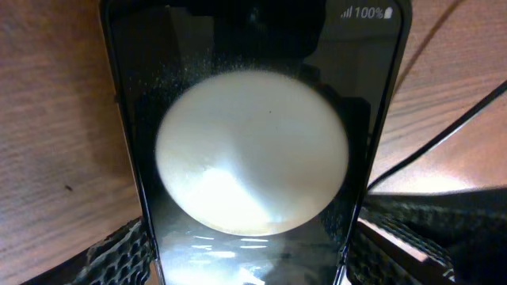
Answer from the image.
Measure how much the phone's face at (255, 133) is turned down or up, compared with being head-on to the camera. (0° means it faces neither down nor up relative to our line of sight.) 23 degrees down
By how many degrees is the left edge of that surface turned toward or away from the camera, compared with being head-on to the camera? 1 degree toward
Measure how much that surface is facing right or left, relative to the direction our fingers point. 1 degree right
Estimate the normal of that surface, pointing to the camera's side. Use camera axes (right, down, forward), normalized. (0.01, 0.42, -0.91)
